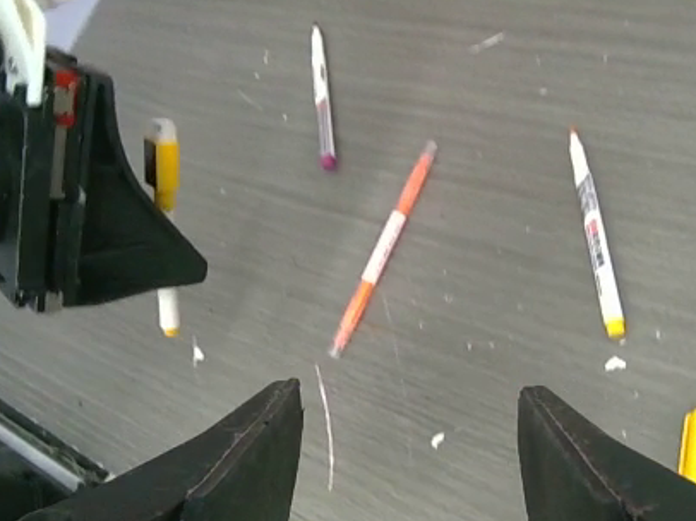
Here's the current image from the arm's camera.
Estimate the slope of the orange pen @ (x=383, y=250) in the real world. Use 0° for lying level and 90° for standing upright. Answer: 0°.
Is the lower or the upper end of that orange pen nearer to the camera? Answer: Lower.
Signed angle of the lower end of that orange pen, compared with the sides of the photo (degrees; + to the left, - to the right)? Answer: 25
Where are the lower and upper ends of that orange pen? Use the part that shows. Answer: (x=332, y=357) and (x=434, y=142)
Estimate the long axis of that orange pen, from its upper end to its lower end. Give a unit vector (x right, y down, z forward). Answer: [-0.43, 0.89, -0.17]
